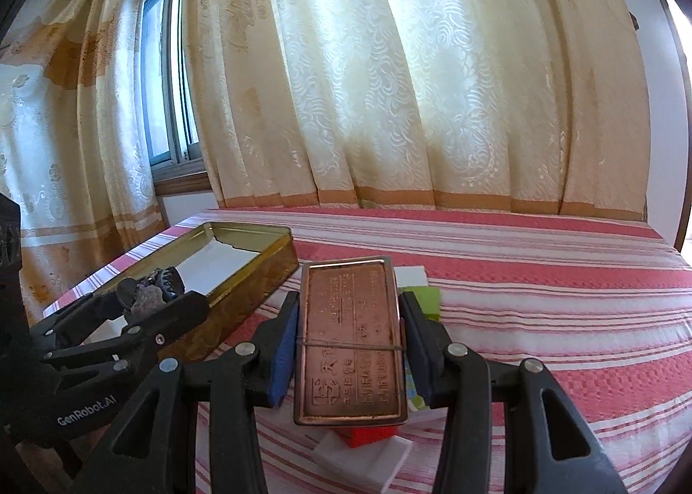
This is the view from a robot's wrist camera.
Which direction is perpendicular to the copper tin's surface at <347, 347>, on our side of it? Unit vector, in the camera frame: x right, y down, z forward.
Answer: x=-0.12, y=-0.61, z=-0.78
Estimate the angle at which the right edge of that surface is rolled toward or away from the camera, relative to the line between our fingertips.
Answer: Toward by 7 degrees.
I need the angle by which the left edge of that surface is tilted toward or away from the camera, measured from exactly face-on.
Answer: Away by 7 degrees.
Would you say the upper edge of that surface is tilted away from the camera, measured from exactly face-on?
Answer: Yep.
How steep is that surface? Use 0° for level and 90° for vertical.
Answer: 25 degrees.
